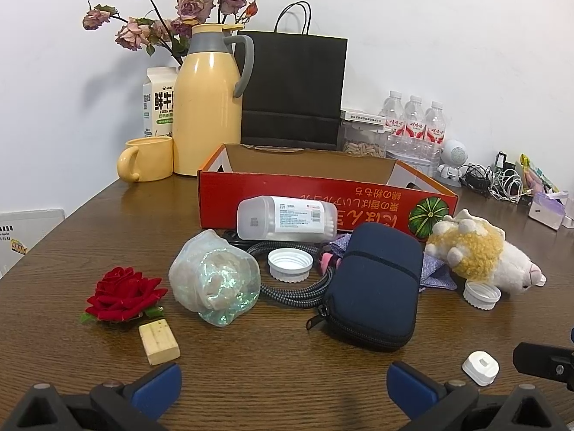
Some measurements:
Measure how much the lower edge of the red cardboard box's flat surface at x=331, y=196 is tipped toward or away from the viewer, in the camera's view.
away by 20°

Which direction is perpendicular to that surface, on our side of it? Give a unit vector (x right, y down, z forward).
(0.06, 0.39, -0.92)

